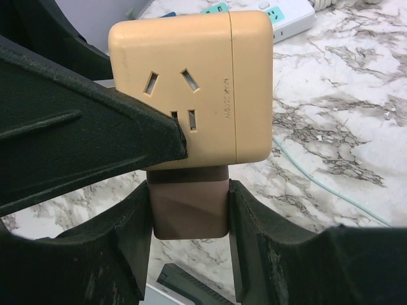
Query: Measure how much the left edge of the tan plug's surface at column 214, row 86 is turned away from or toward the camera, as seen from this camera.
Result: Toward by 2 deg.
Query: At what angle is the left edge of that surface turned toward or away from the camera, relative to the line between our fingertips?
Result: 0 deg.
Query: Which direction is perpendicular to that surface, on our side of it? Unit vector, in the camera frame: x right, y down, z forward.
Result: [-0.01, 0.28, -0.96]
